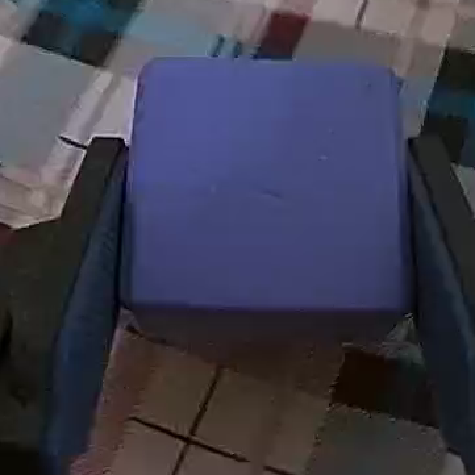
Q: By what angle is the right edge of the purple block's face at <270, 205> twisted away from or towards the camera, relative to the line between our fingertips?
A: 0°.
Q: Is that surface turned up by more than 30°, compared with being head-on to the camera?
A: No.
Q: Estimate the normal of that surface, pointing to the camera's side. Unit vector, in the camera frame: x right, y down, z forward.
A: x=-0.03, y=-0.26, z=-0.97
